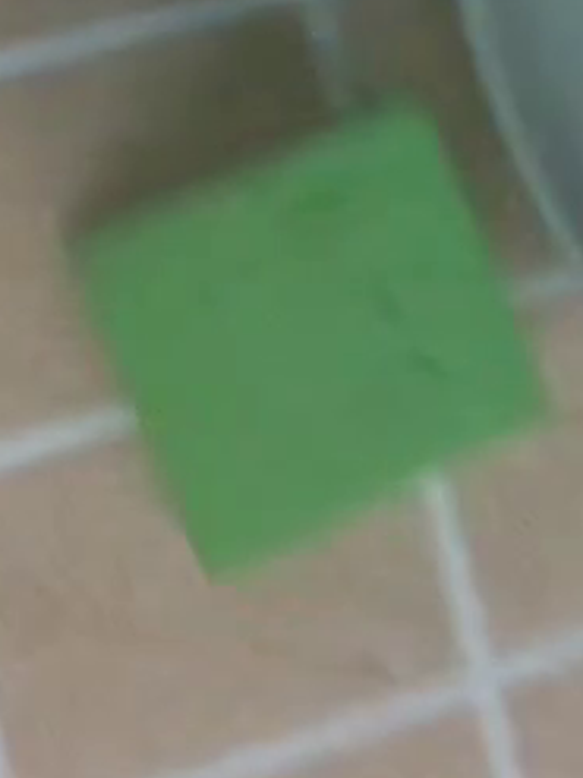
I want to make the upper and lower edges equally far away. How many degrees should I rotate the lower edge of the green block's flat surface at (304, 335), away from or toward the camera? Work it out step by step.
Normal (right, down, forward): [0.09, 0.14, -0.99]
Result: Turn it 7° toward the camera.
